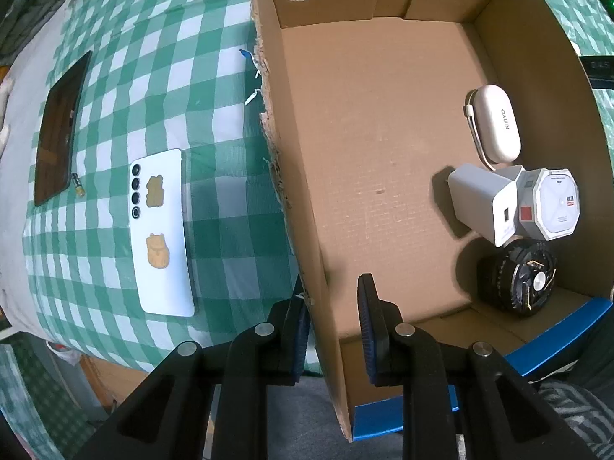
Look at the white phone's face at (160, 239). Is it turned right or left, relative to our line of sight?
left
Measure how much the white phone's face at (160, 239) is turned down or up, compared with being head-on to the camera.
5 deg down
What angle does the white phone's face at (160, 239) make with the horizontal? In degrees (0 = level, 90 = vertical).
2 deg
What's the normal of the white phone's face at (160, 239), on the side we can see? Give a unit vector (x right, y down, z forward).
x=-0.11, y=0.04, z=-0.99
